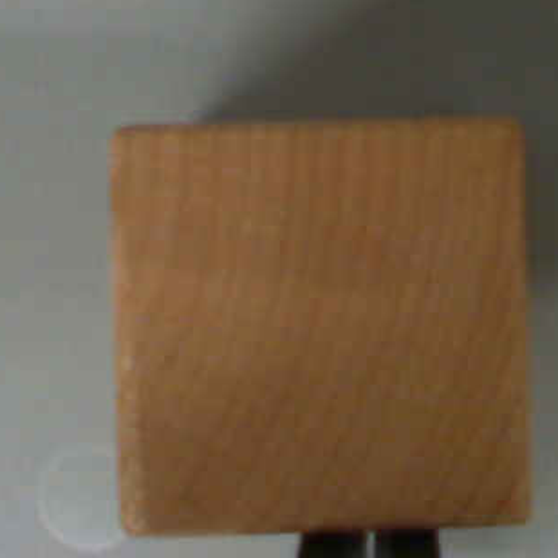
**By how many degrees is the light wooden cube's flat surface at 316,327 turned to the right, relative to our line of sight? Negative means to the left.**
-3

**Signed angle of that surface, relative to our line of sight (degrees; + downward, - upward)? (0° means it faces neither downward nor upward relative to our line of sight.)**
11

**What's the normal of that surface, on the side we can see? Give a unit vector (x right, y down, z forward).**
(-0.09, 0.16, -0.98)

